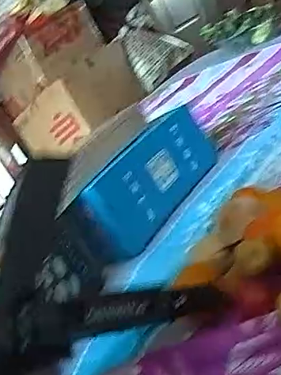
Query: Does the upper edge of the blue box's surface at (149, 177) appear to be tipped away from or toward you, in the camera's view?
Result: away
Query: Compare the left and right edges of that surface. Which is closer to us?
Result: the left edge
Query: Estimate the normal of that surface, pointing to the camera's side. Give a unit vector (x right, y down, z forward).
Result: (0.61, -0.28, -0.74)
